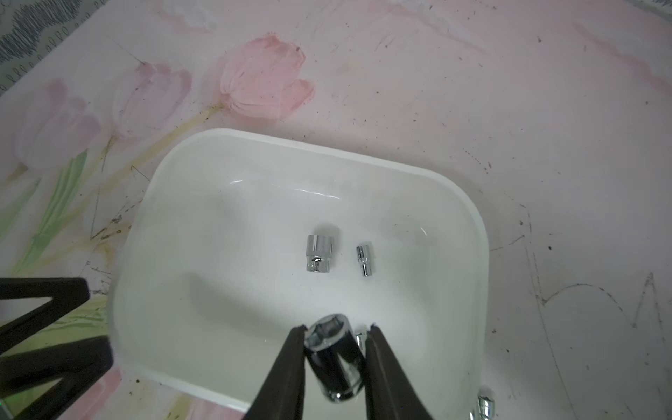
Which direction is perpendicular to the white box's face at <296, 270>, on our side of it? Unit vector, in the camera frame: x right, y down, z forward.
[-0.02, -0.22, -0.98]
